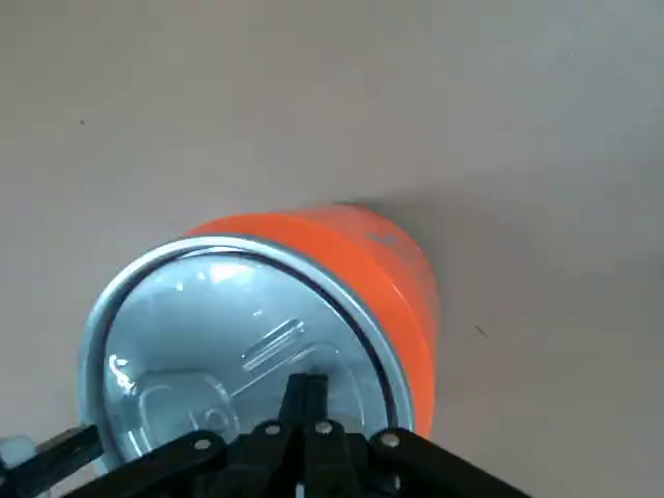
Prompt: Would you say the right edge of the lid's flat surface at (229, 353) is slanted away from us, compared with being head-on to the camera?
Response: No

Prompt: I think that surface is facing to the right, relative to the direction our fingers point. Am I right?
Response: No

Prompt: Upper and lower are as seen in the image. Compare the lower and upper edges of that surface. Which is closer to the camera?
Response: Upper

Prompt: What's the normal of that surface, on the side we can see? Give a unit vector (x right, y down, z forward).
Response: [-0.22, 0.08, -0.97]

